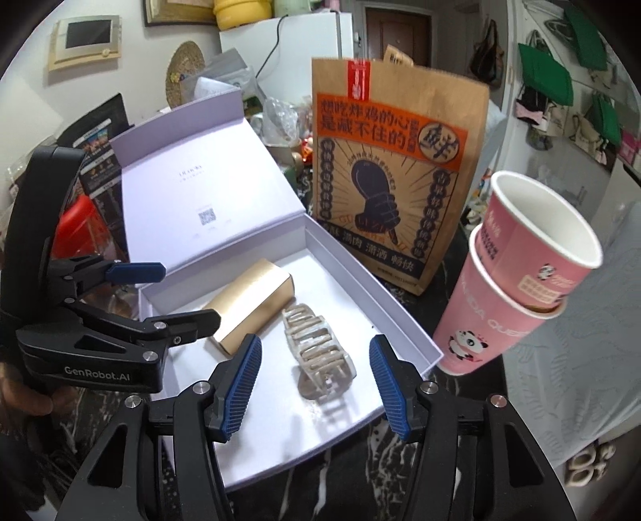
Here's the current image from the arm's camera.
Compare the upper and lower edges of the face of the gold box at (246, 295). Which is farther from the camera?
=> the upper edge
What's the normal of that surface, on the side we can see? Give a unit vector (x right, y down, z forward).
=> x=0.01, y=-0.66, z=-0.75
